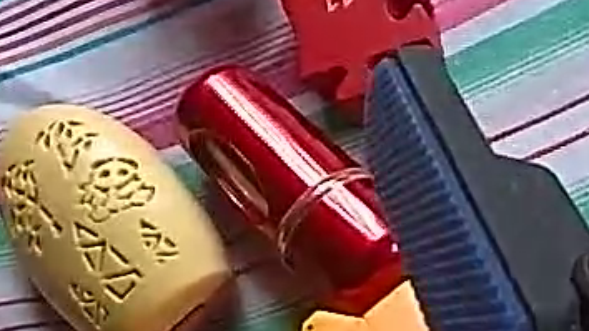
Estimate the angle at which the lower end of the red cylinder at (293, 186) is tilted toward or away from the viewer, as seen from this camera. Toward the viewer by 34 degrees
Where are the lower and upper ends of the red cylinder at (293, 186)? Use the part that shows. (387, 293) and (200, 77)
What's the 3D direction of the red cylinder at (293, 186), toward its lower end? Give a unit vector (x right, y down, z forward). (0.54, 0.63, -0.56)
